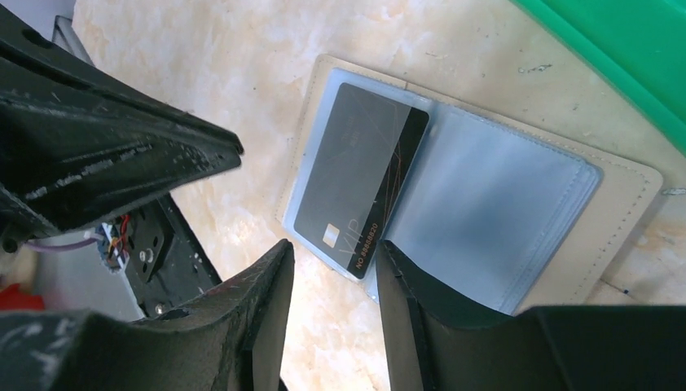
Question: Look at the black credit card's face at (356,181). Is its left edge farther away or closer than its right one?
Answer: Farther away.

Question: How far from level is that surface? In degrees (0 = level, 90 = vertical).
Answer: 1°.

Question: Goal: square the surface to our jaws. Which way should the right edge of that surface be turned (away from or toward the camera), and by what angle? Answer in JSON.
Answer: {"turn": "away", "degrees": 39}

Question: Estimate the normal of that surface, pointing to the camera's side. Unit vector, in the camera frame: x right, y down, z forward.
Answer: x=-0.63, y=0.00, z=-0.78

